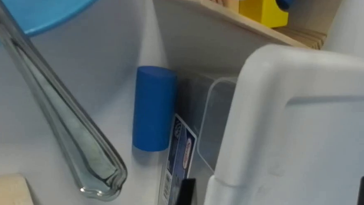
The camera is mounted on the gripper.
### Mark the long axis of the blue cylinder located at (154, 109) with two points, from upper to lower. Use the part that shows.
(157, 66) and (150, 151)

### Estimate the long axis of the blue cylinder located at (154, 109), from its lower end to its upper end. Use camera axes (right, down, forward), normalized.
[0.13, -0.95, -0.27]

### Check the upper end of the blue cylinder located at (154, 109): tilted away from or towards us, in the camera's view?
Towards

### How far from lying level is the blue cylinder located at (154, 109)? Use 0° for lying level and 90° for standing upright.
3°

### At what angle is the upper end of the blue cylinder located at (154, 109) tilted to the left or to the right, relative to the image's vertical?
5° right

